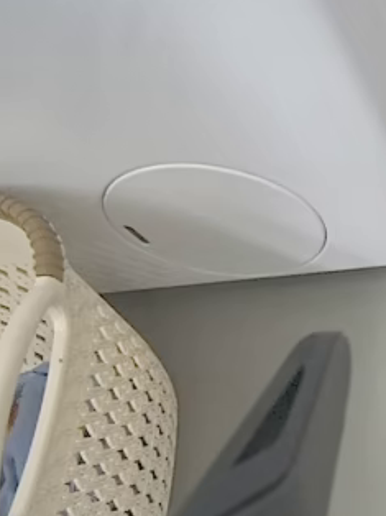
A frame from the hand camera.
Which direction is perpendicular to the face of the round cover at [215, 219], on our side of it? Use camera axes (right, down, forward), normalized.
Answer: x=-0.18, y=0.87, z=-0.45
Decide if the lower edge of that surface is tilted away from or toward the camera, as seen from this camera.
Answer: away from the camera
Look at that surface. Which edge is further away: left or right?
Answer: the left edge
